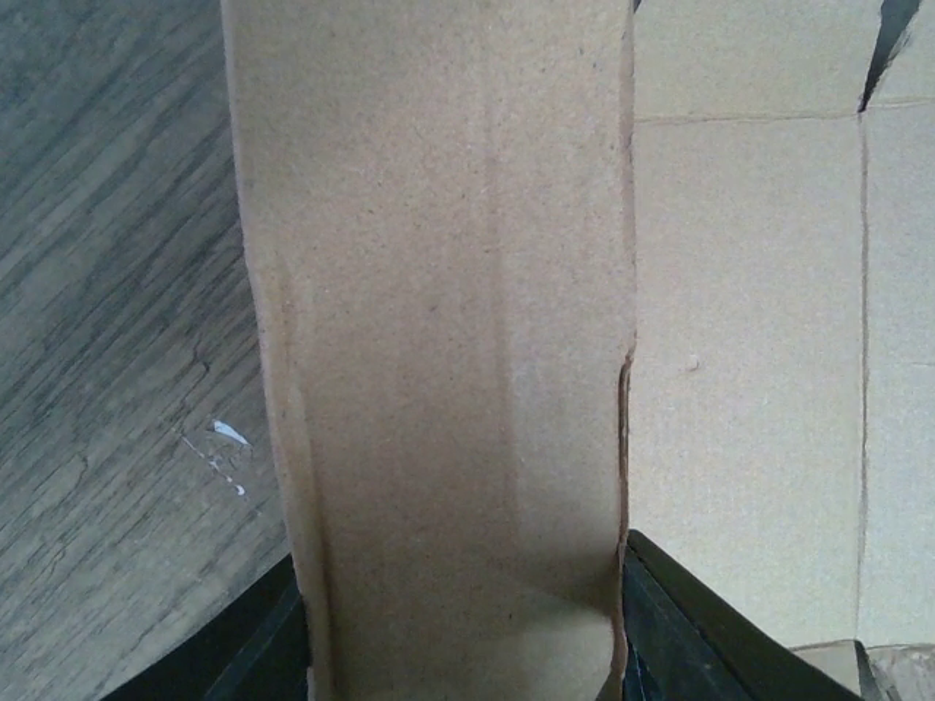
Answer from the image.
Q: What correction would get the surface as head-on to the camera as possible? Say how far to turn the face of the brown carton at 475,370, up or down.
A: Turn it 11° up
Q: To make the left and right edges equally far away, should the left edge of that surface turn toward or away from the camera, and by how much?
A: Turn it 6° away from the camera
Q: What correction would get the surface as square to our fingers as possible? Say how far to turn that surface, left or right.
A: Turn it 6° left
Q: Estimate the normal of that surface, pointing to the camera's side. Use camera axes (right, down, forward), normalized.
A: (0.09, 0.16, -0.98)
